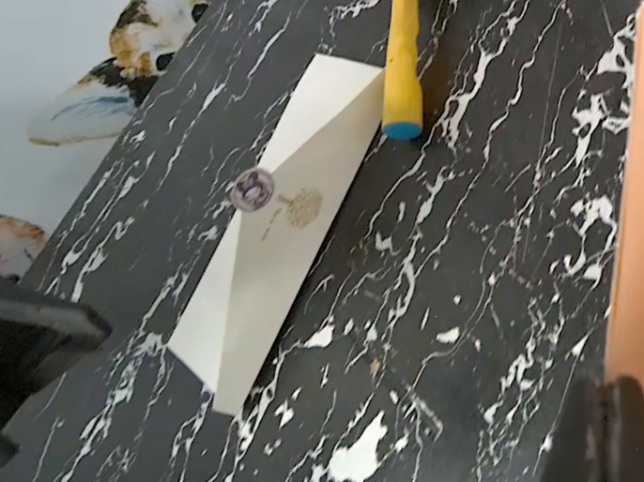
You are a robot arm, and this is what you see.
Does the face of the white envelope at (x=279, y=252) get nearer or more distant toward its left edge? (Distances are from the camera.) nearer
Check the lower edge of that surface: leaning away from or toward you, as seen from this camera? away
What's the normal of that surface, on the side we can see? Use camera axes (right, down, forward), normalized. [0.36, 0.24, -0.90]
